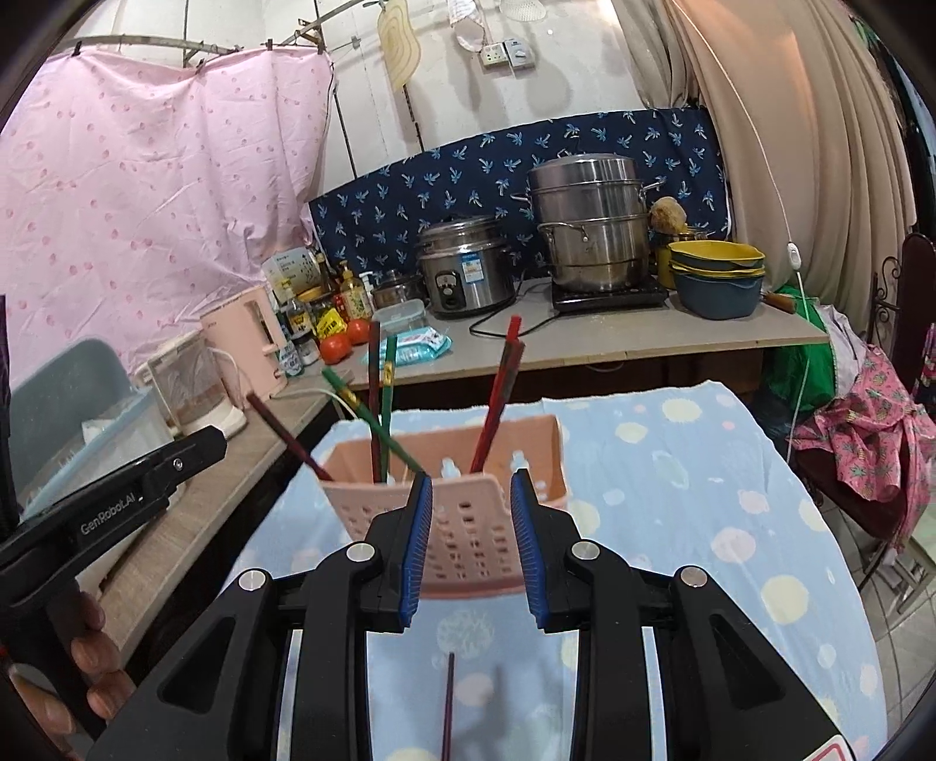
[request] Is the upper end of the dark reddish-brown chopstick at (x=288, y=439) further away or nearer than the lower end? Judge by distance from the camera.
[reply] nearer
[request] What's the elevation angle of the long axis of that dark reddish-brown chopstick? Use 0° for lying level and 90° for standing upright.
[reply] 70 deg
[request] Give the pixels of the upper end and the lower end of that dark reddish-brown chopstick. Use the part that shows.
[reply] (x=248, y=393) and (x=330, y=482)
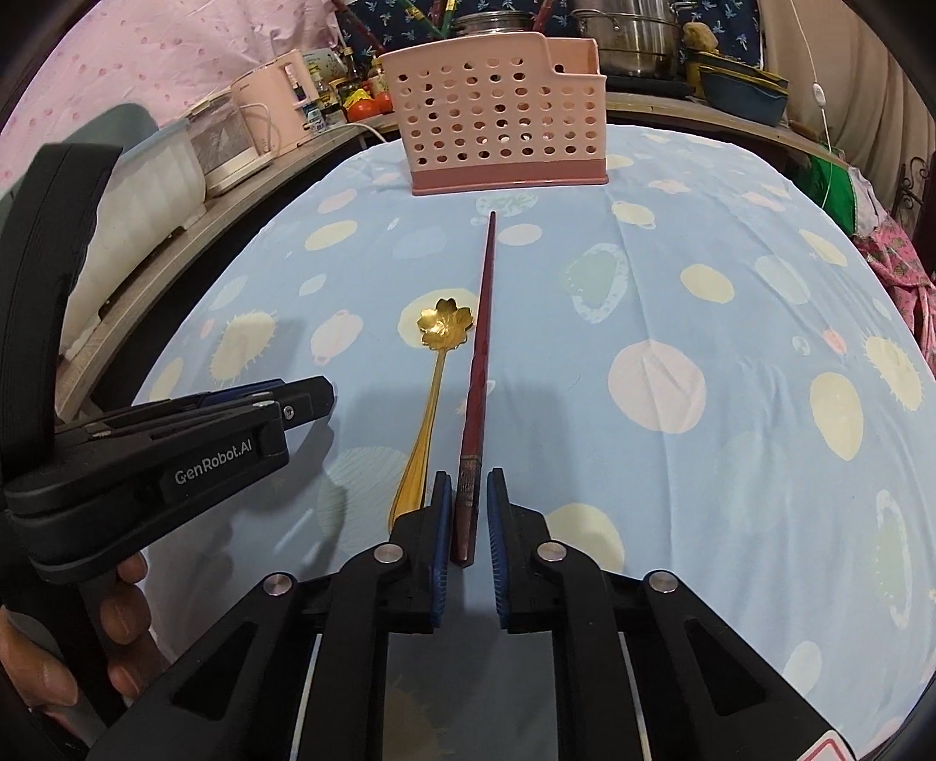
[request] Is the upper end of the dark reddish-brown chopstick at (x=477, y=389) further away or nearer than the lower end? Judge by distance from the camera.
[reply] further away
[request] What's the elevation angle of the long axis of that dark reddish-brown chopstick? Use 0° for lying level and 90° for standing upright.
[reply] 1 deg
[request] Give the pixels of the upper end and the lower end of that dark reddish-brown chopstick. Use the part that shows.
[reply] (x=492, y=212) and (x=460, y=566)
